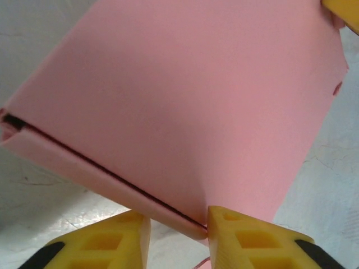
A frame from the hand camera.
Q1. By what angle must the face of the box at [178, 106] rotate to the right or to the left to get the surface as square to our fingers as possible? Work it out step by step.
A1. Normal (right, down, forward): [0.59, 0.10, -0.80]
Fingers: [-0.02, -0.44, 0.90]
Result: turn it to the left by 37°

